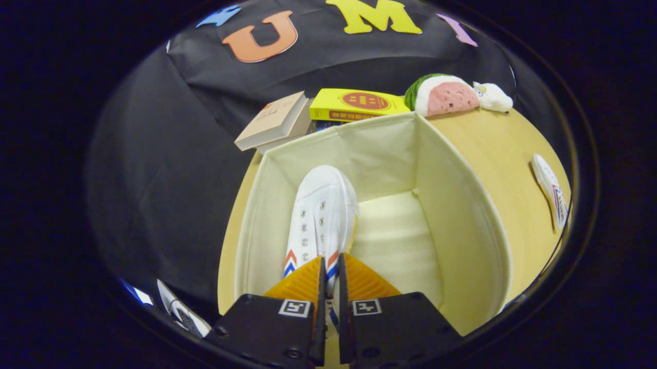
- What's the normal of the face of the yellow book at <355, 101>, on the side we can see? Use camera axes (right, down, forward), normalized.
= [0.00, -0.50, -0.87]
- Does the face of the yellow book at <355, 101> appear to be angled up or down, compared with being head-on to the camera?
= Up
